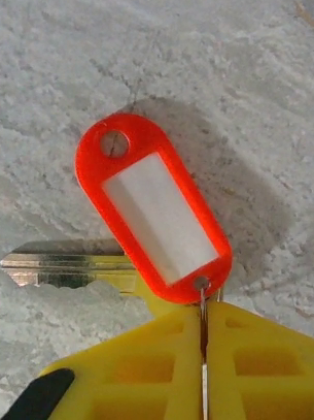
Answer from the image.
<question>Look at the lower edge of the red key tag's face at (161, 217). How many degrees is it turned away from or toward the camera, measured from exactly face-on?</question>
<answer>17 degrees away from the camera</answer>
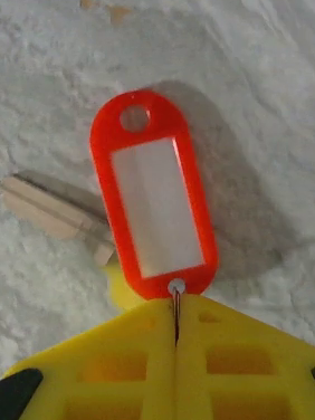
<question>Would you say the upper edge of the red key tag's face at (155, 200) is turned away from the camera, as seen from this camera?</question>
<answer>No</answer>
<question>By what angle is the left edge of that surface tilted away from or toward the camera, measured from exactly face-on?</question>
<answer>2 degrees away from the camera</answer>
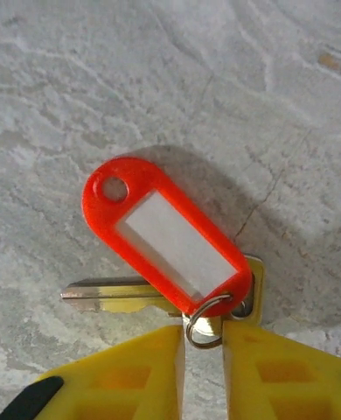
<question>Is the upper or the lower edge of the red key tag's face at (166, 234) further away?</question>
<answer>The lower edge</answer>
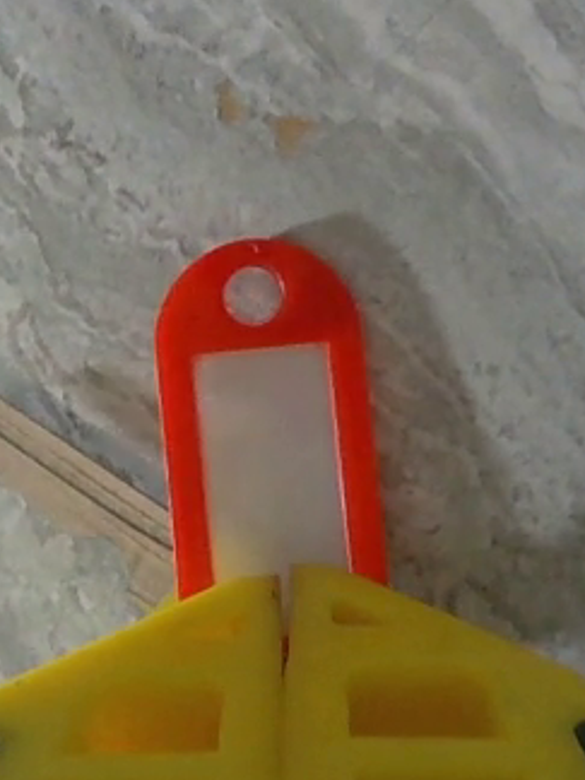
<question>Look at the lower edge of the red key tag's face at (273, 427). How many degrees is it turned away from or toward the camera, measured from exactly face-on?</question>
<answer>9 degrees away from the camera</answer>
